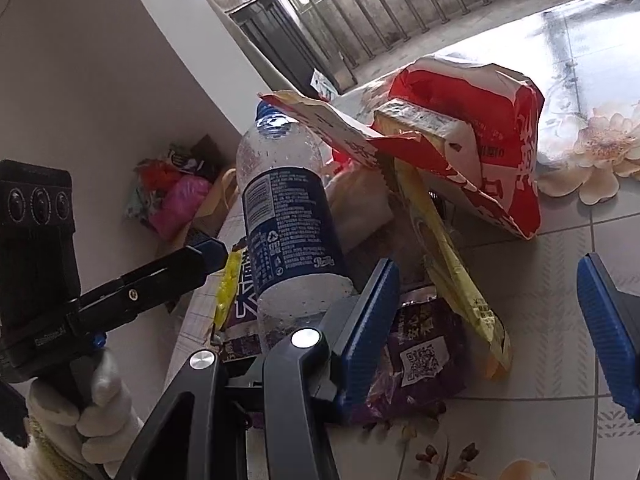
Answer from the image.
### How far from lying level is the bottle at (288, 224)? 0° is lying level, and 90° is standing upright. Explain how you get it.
Ends: upper (277, 100); lower (314, 344)
Axis, lower to upper (right, down, forward): x=-0.17, y=-0.81, z=0.56
Up: x=-0.66, y=-0.57, z=-0.49
Result: 17°

